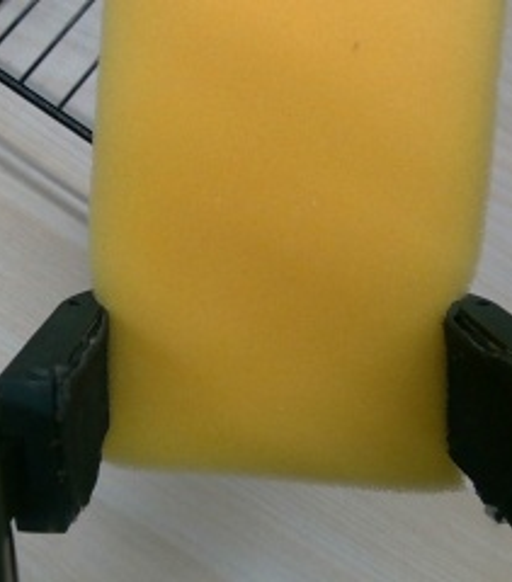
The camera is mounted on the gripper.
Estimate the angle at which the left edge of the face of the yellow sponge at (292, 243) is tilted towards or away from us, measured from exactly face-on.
5 degrees towards us
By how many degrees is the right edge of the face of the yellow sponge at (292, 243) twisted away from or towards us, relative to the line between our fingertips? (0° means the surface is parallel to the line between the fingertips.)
3 degrees towards us
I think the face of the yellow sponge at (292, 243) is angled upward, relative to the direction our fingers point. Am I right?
Yes
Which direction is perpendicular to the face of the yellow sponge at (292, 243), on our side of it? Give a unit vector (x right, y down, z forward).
[0.01, 0.12, -0.99]
